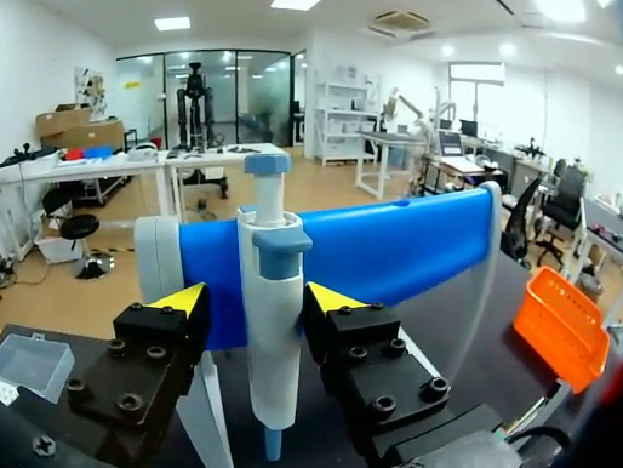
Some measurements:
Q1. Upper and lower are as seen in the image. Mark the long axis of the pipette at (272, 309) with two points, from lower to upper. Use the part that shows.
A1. (272, 460) and (268, 152)

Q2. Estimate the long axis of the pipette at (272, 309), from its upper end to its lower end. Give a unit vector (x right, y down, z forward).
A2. x=0.01, y=0.98, z=0.21

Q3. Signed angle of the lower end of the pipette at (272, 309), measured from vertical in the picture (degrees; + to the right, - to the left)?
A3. 1

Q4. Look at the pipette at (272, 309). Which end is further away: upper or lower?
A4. Lower

